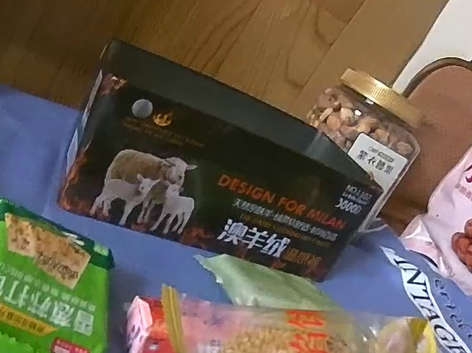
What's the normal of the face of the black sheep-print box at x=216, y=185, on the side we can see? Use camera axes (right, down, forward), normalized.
(0.26, 0.43, -0.86)
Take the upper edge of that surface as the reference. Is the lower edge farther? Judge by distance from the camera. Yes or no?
Yes.
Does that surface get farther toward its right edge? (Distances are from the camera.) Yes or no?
Yes.
